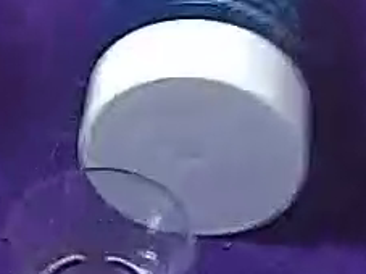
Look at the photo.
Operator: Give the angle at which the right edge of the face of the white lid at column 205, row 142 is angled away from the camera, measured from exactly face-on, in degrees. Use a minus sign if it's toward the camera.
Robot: -5
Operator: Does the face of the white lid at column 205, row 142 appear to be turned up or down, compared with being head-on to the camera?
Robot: Down
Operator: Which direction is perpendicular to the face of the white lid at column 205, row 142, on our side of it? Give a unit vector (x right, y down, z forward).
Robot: (-0.08, 0.65, -0.76)
